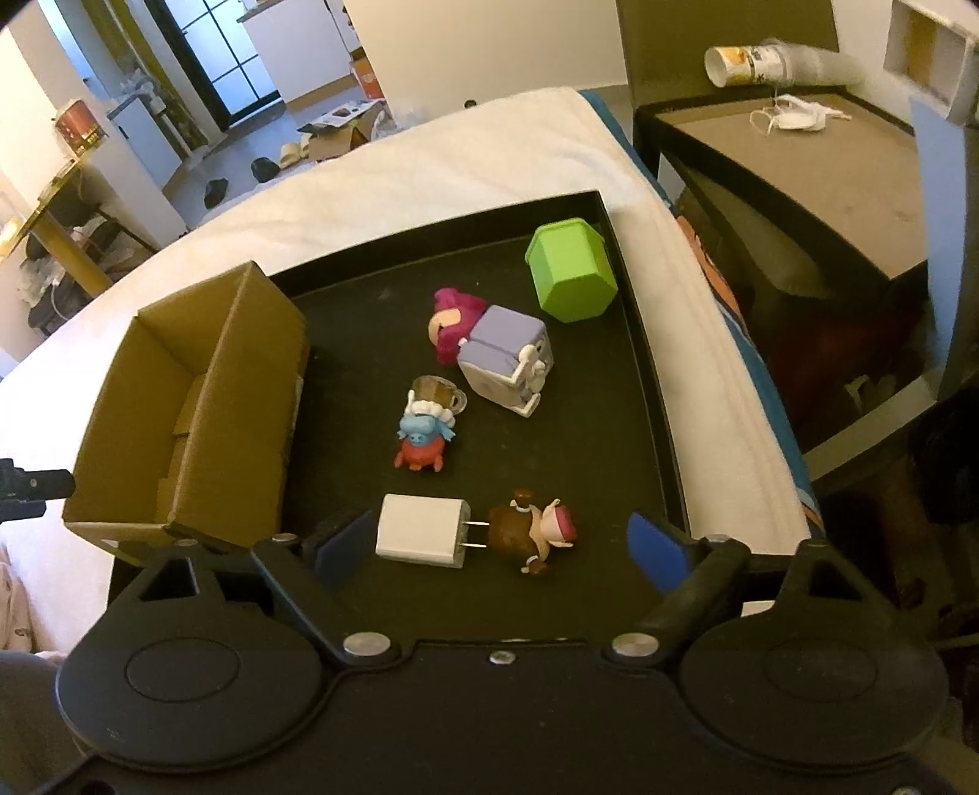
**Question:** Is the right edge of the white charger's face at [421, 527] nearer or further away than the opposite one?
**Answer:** Nearer

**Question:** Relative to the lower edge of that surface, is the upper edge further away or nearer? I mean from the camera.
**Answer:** Further away

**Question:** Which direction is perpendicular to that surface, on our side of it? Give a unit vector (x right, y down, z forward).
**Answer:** (-0.19, -0.51, -0.84)

